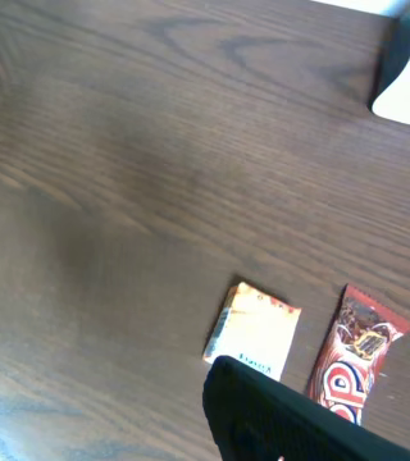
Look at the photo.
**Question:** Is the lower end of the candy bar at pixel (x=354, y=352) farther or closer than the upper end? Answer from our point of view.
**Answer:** Closer

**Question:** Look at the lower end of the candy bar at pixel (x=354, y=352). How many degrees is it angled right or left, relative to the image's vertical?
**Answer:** Left by 20 degrees

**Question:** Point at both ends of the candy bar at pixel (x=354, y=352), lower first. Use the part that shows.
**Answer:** (x=331, y=413) and (x=376, y=292)

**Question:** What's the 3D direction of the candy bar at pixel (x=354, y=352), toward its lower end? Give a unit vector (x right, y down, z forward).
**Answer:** [-0.39, 0.73, -0.56]

